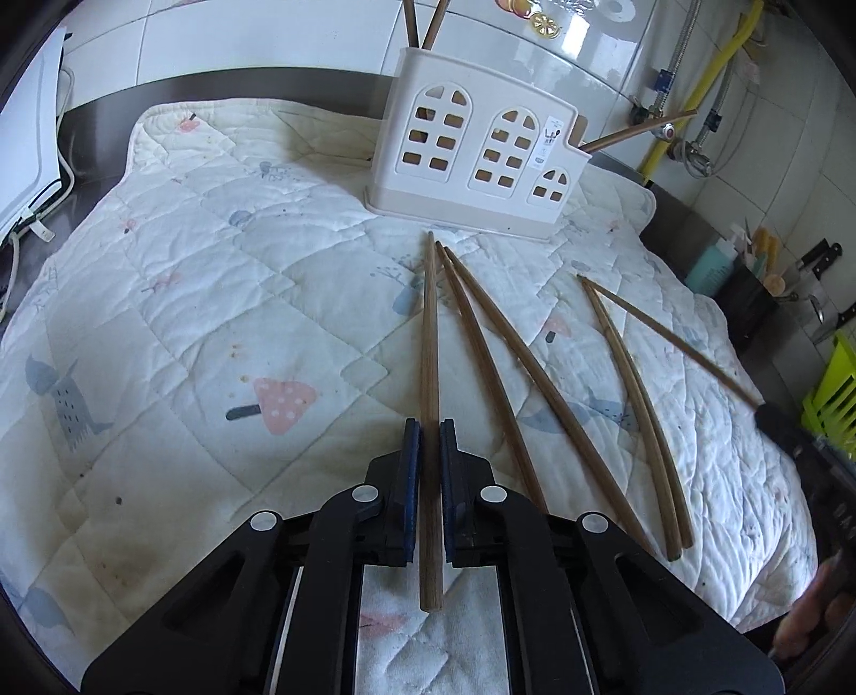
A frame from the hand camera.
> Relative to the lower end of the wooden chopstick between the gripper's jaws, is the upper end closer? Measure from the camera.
No.
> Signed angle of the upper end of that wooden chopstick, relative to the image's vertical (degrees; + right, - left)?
0
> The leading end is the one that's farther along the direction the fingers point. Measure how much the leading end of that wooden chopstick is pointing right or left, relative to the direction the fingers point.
0 degrees.
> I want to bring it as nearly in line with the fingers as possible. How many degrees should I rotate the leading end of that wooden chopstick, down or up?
Turn it down by 30 degrees.
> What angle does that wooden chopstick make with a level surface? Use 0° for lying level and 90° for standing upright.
1 degree.
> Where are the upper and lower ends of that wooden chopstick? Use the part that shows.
column 429, row 232 and column 430, row 611
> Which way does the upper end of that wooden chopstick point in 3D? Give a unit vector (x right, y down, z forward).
x=0.00, y=-0.72, z=0.69
